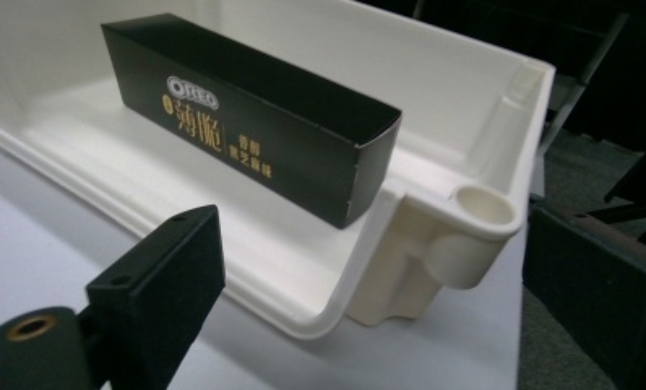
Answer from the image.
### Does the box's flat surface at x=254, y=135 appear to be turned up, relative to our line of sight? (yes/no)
No.

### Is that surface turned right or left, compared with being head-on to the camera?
Left.

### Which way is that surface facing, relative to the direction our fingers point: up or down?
Down.

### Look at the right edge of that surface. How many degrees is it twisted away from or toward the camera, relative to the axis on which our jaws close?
Toward by 32°.

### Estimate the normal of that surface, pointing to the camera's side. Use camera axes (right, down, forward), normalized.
(-0.56, 0.50, -0.66)

